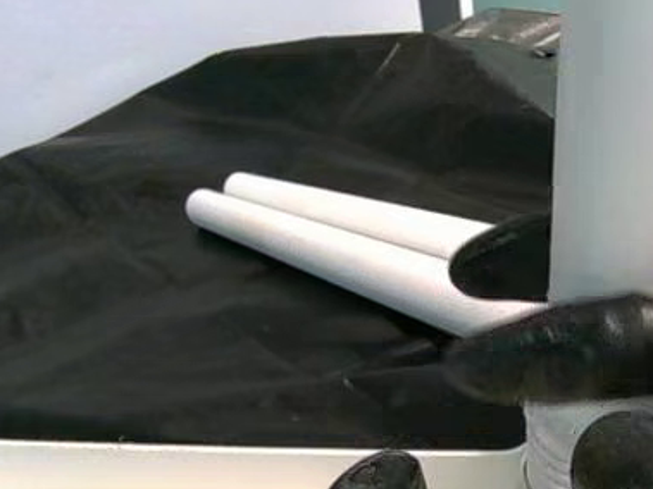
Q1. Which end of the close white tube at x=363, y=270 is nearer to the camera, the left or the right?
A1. the right end

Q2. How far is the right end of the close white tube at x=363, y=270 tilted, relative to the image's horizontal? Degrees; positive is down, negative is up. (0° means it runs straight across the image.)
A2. 24

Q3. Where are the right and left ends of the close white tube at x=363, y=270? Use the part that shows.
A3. x=523, y=341 and x=190, y=193

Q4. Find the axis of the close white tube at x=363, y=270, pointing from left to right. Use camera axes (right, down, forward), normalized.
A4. [0.64, 0.27, -0.72]

